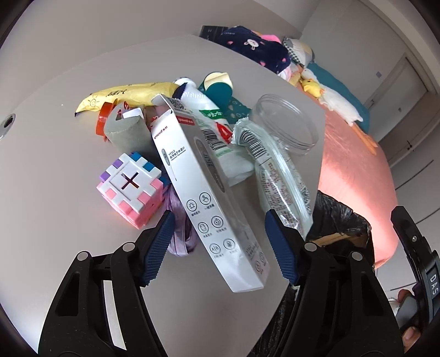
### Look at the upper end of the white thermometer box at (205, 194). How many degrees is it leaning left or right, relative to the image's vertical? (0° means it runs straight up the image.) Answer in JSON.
{"direction": "left", "degrees": 26}

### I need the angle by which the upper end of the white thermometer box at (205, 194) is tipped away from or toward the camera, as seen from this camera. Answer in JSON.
{"direction": "away", "degrees": 4}

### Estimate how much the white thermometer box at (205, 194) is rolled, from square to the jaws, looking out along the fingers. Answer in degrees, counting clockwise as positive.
-28

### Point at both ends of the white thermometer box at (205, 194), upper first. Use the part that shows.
(161, 93) and (256, 291)

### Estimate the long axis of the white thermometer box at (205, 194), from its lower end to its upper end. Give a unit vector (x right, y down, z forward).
(-0.44, -0.89, 0.09)

